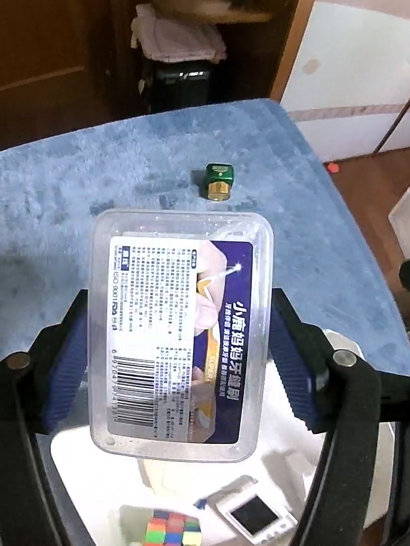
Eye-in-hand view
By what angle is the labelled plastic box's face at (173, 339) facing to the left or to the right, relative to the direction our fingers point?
To the left by 4 degrees.
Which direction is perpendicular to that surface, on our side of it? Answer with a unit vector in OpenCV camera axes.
[0.03, 0.04, -1.00]
